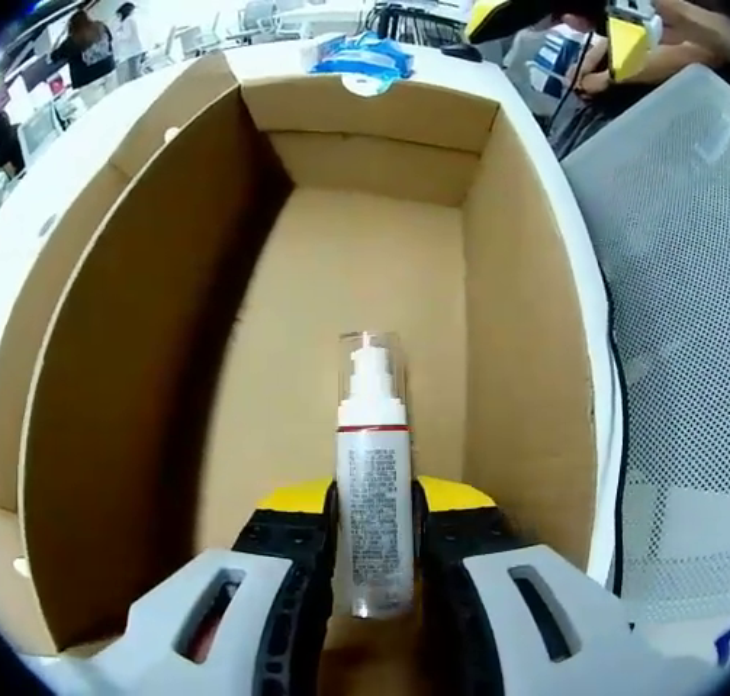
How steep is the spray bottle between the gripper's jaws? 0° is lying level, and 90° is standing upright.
7 degrees
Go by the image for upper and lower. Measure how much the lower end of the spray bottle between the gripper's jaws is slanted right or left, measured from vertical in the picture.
3 degrees right
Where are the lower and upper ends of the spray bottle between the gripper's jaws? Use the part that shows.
(x=382, y=618) and (x=368, y=332)
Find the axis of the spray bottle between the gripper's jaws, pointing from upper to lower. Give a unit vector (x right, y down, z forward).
x=0.03, y=0.88, z=-0.48
